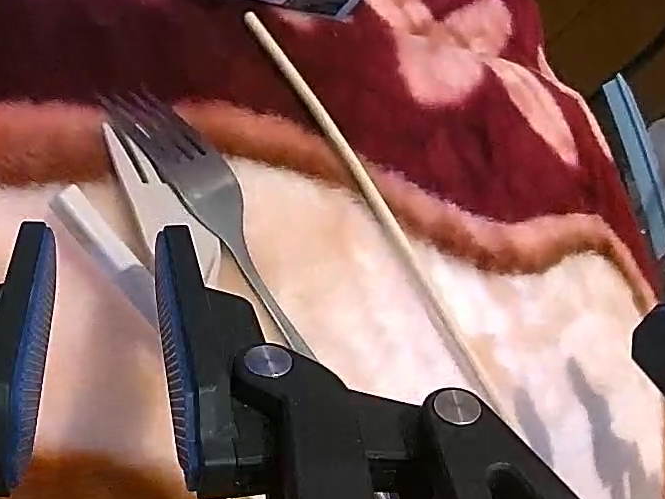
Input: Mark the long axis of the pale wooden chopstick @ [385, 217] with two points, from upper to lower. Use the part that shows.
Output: [248, 11] and [505, 429]
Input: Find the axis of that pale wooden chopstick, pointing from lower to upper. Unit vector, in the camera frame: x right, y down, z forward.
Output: x=-0.53, y=-0.85, z=-0.04
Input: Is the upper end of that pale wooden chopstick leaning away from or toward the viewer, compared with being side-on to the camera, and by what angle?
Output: 3 deg toward.
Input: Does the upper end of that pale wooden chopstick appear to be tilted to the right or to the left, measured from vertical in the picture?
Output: Left.
